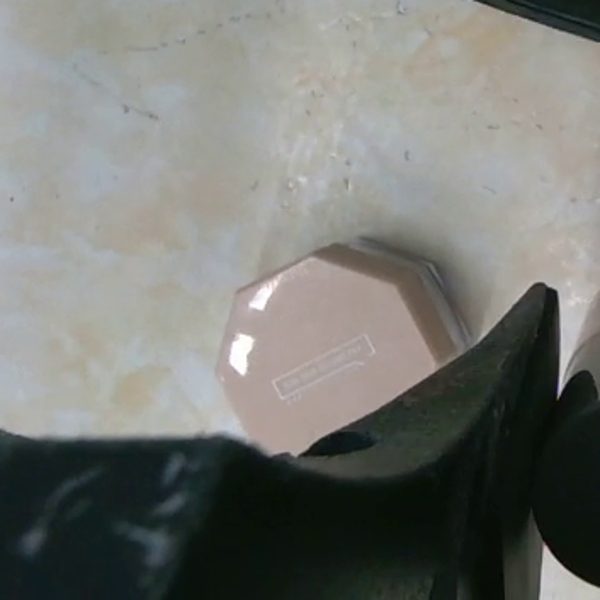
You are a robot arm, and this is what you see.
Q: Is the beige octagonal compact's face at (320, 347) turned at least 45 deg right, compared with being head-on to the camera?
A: No
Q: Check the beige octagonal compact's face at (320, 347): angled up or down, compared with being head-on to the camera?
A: Down
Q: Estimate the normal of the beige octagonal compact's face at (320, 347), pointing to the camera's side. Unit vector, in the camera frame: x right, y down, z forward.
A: (-0.50, 0.19, -0.84)
